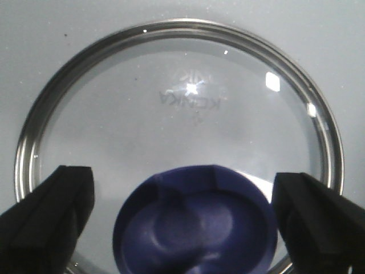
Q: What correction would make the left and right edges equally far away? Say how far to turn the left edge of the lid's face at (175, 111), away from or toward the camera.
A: turn it 2 deg away from the camera
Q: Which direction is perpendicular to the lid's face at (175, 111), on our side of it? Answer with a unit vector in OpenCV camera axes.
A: (0.06, 0.23, -0.97)
